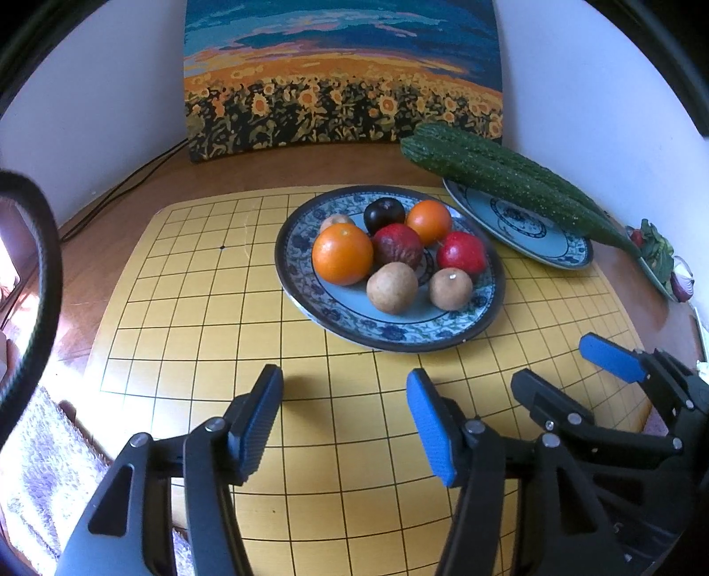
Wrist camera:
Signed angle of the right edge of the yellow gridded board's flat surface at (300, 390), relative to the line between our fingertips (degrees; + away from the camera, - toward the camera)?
1

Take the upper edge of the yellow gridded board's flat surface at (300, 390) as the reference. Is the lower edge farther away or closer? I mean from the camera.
closer

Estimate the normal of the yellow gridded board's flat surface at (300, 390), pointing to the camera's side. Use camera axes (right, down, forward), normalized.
[0.07, -0.64, -0.76]

